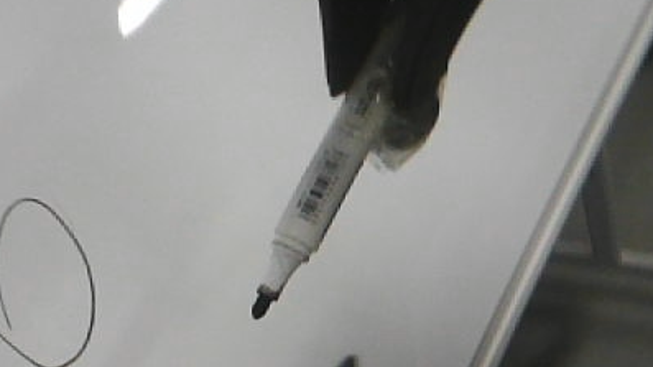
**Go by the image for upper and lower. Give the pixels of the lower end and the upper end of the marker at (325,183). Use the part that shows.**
(256,318) and (399,39)

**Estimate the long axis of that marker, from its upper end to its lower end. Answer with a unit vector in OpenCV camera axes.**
(-0.44, 0.86, -0.26)

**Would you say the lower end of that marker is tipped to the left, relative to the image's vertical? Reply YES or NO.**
YES

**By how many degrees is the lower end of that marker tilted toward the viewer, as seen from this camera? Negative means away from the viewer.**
15

